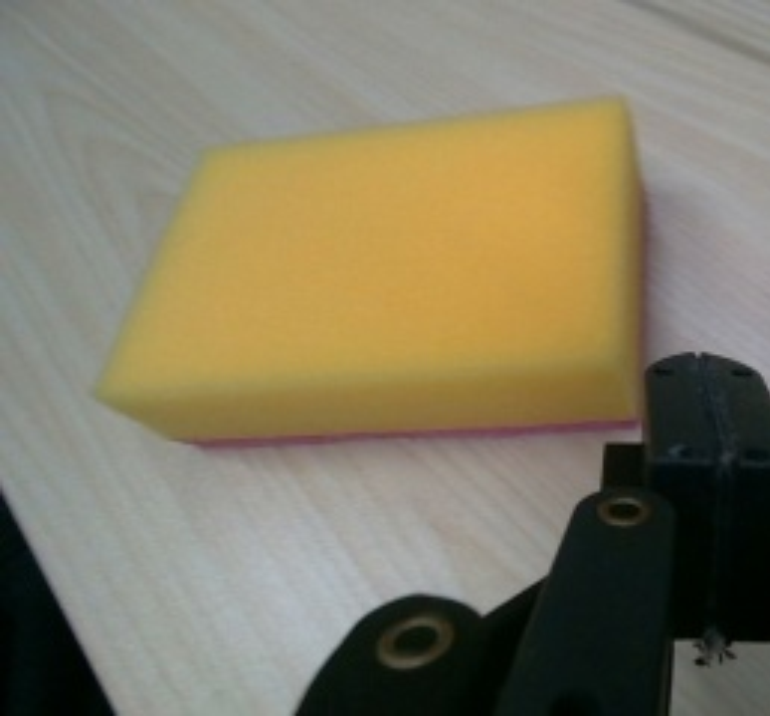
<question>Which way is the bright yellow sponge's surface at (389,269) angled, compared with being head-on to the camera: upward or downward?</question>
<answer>Upward</answer>
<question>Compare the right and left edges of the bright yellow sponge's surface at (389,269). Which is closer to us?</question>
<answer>The right edge</answer>
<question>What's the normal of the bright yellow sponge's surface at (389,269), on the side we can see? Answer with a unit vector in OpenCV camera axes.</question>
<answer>x=-0.46, y=-0.45, z=-0.77</answer>
